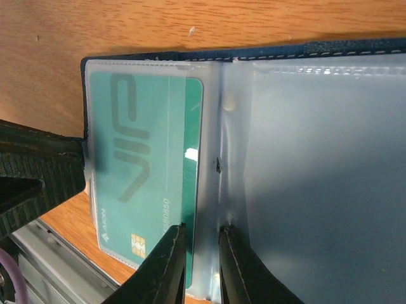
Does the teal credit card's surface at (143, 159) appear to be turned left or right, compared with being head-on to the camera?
Left.
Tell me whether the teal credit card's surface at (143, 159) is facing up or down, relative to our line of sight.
Down.
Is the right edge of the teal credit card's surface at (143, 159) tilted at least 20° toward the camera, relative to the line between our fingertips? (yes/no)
Yes.
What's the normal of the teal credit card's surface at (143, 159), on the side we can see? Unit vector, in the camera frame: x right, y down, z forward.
(-0.48, 0.23, -0.85)
